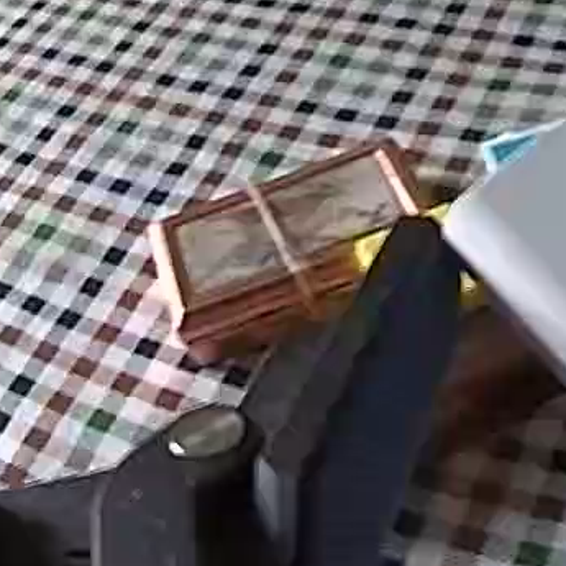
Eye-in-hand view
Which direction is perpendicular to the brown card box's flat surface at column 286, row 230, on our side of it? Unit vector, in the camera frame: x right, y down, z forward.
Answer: (-0.26, -0.64, -0.72)
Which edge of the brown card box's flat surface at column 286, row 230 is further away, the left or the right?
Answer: Left.
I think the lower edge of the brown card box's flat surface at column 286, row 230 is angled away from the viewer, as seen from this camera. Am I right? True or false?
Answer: False.
